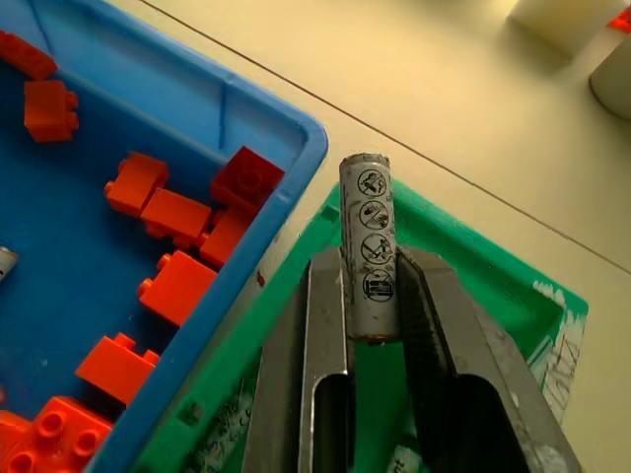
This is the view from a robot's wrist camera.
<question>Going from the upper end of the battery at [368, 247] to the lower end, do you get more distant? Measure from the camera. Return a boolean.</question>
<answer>False</answer>
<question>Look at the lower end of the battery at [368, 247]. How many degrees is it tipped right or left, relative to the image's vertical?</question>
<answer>1 deg right.</answer>
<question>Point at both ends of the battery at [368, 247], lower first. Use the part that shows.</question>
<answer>[370, 342] and [366, 153]</answer>
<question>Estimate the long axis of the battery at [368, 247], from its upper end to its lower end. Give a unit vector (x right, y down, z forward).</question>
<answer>(-0.04, 0.89, -0.46)</answer>
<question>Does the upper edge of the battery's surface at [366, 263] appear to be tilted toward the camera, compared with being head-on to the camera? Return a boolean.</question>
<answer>False</answer>
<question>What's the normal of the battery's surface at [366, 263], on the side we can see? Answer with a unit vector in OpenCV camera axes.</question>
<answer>(-0.13, -0.45, -0.88)</answer>
